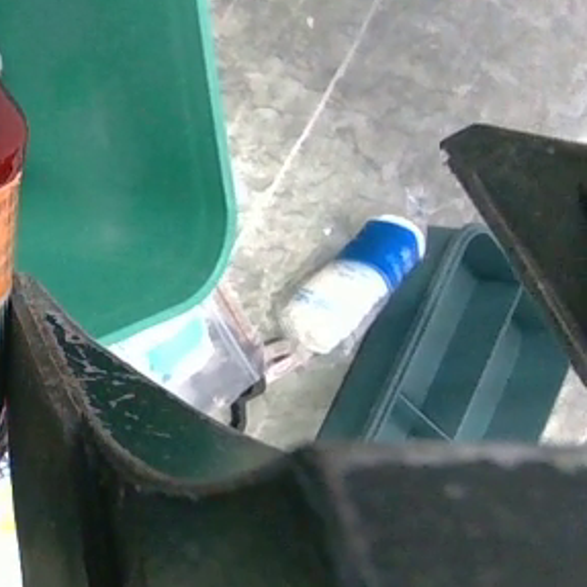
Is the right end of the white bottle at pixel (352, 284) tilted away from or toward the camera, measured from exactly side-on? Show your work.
Ends: right (415, 224); left (293, 341)
Axis, left to right (right, down, forward): x=0.62, y=-0.63, z=0.47
Result: Away
